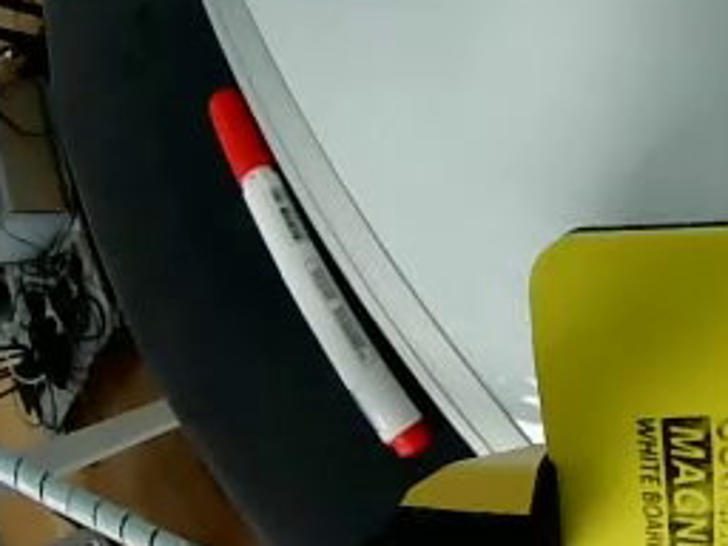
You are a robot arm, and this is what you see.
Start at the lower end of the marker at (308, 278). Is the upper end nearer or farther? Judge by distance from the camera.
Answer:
Farther.
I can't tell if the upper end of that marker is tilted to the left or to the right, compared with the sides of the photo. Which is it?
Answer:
To the left.
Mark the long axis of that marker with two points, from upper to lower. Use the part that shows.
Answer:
(221, 90) and (420, 453)
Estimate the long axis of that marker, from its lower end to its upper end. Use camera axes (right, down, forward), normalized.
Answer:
[-0.51, -0.83, 0.22]
